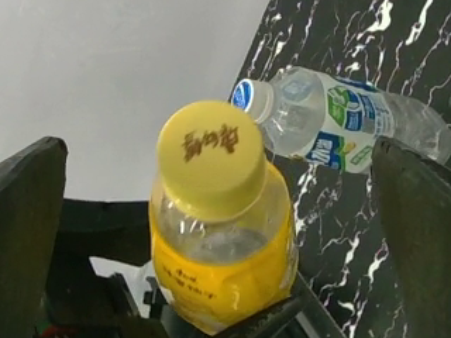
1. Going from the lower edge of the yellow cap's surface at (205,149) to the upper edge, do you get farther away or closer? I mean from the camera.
farther away
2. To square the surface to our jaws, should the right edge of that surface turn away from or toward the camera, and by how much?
0°
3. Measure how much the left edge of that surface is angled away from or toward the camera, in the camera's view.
away by 2°
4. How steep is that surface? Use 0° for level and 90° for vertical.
58°
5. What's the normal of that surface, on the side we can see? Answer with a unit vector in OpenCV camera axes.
[0.00, -0.22, -0.97]
